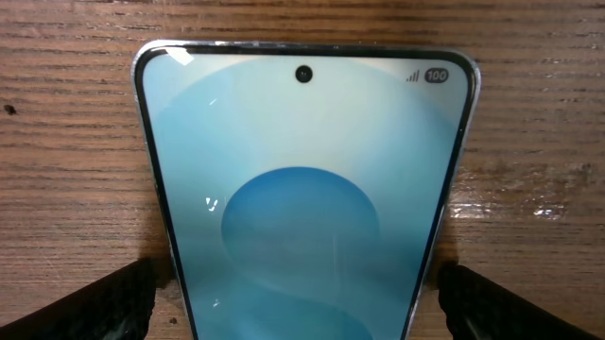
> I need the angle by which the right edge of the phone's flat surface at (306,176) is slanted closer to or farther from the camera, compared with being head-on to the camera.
1° farther from the camera
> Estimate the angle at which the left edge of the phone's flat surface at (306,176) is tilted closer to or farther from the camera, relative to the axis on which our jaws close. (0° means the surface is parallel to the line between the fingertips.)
1° closer to the camera
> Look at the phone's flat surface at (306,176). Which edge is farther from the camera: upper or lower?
The lower edge
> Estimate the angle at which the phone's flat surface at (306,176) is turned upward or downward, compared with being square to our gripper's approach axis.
0°
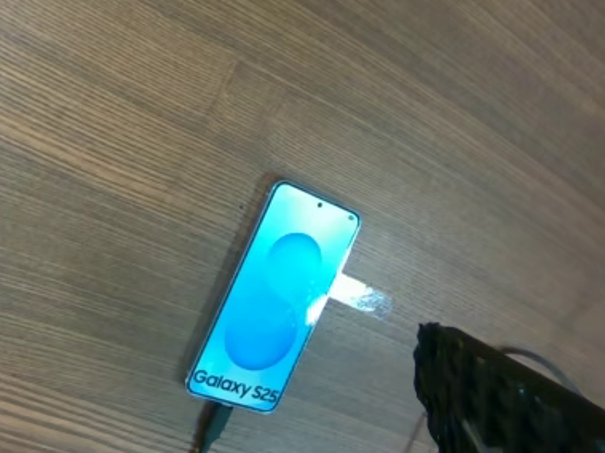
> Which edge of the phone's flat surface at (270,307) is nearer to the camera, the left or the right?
The left edge
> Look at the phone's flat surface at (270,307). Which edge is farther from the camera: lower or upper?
The lower edge
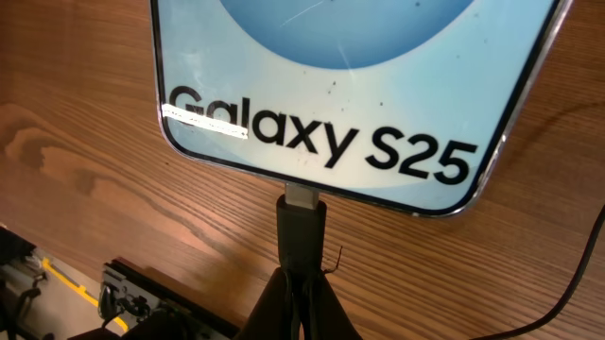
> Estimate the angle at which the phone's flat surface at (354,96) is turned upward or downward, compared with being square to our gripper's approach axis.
4° upward
